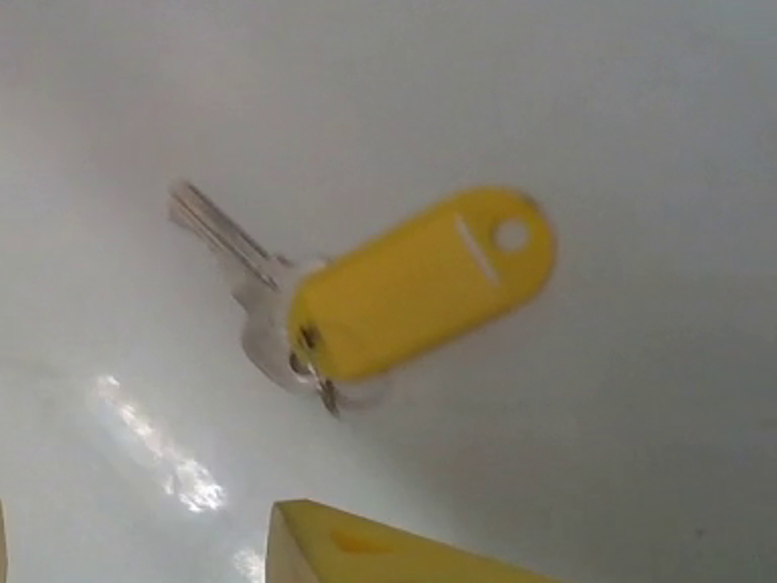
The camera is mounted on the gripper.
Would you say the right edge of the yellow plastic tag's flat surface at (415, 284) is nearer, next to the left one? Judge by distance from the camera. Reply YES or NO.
YES

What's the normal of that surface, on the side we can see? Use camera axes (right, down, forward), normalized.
(-0.25, -0.10, -0.96)

